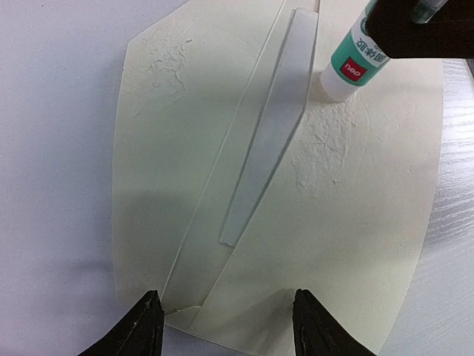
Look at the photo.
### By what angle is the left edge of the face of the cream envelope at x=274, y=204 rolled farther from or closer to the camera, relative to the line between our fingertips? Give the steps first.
Normal (right, down, forward): x=0.03, y=-0.13, z=-0.99
Line between the fingertips: x=1.00, y=0.00, z=0.02
Result: 0°.

